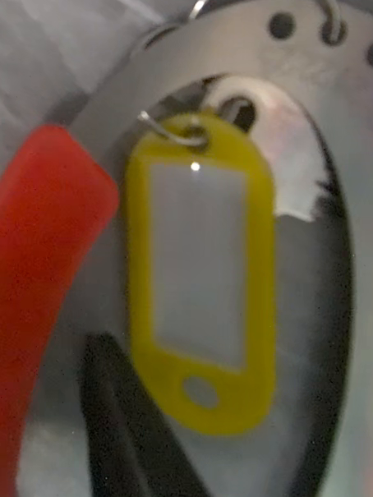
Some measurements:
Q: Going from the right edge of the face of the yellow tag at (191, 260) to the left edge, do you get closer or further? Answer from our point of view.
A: Closer.
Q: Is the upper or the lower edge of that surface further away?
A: The lower edge.
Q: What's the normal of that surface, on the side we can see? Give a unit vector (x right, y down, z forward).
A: x=0.20, y=0.45, z=-0.87
